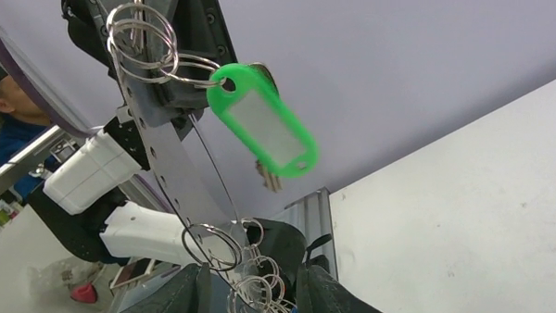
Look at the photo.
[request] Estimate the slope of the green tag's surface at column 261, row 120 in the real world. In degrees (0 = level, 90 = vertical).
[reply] 88 deg
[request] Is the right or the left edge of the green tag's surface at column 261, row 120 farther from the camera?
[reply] Left
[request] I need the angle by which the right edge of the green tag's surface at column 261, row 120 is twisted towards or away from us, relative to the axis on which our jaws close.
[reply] 9 deg towards
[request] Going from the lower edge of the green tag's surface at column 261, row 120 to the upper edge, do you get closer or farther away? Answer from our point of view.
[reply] Closer
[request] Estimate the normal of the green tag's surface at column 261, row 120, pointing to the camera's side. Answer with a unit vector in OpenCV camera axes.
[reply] [-0.11, 0.45, -0.89]
